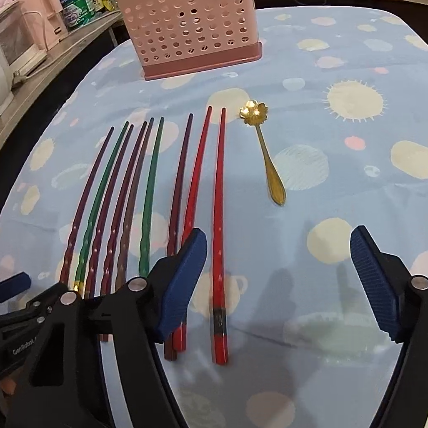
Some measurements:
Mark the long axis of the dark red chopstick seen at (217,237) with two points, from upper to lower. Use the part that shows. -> (223,108) and (222,364)
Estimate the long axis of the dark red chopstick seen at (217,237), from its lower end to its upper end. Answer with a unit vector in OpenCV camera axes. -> x=0.03, y=-0.87, z=0.48
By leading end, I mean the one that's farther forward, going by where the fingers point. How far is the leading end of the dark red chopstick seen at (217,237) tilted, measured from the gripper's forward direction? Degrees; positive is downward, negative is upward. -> -36
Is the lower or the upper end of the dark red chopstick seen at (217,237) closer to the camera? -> Lower
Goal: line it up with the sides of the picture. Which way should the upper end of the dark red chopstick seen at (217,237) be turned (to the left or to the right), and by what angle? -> 0°
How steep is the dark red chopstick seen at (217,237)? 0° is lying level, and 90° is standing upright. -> 1°
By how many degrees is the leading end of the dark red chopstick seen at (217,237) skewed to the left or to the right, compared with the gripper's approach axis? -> 8° left
